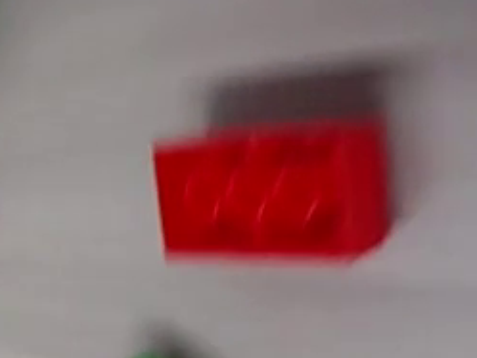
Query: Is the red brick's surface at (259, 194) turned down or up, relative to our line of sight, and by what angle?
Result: down by 13°
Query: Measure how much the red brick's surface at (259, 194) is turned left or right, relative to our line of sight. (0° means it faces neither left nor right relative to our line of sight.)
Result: left by 37°
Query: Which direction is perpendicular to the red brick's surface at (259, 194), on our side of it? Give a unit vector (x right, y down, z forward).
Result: [-0.62, 0.16, -0.77]
